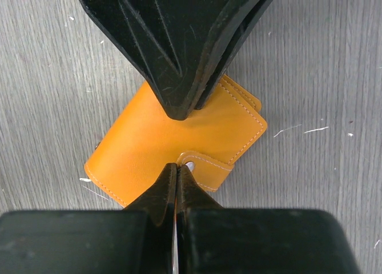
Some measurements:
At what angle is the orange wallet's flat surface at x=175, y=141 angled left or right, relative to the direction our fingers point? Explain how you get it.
Normal (right, down, forward): x=0.06, y=0.20, z=-0.98
Fingers: x=-0.03, y=-0.76, z=0.65
Result: 1 deg right.
